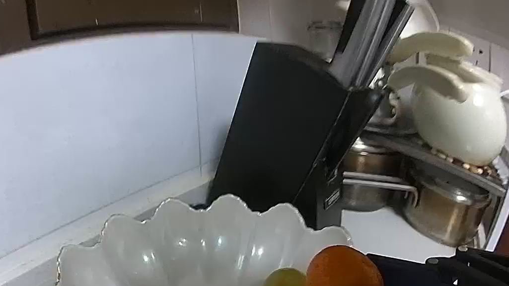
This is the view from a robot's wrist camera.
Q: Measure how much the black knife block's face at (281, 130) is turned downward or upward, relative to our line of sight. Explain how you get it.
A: Normal (right, down, forward): [-0.59, 0.19, -0.78]
Result: down by 11°
